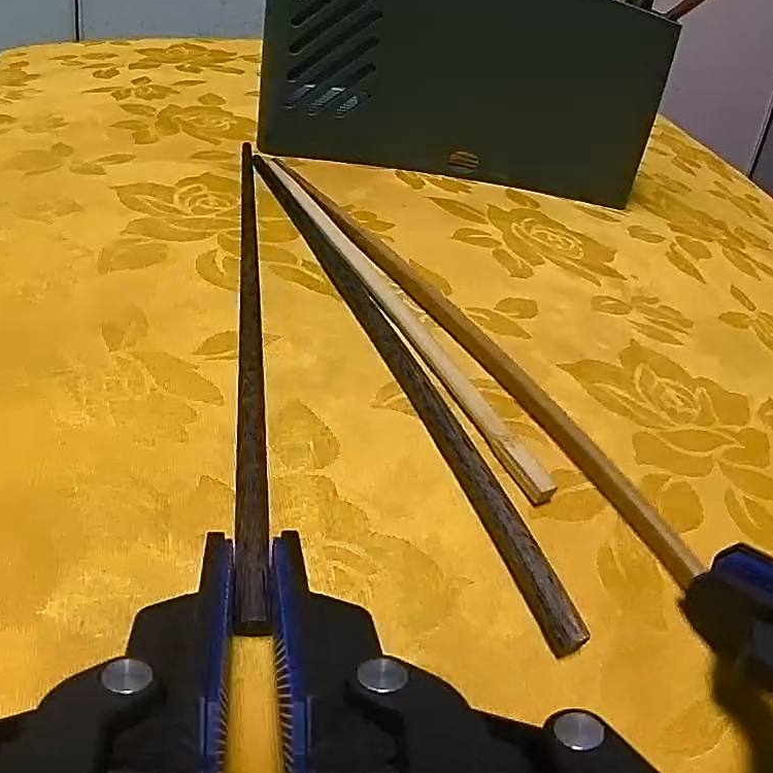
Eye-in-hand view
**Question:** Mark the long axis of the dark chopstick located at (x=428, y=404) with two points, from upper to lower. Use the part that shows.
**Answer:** (x=262, y=167) and (x=575, y=651)

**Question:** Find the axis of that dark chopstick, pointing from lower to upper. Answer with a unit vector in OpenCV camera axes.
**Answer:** (-0.40, -0.65, 0.65)

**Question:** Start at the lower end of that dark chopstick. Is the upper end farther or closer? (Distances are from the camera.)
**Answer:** Farther

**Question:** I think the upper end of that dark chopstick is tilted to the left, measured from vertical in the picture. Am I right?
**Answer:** Yep

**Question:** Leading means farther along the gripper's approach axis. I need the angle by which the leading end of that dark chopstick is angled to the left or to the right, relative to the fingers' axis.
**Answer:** 16° left

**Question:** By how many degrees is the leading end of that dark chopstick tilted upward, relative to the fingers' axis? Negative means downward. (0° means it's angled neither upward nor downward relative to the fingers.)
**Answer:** 28

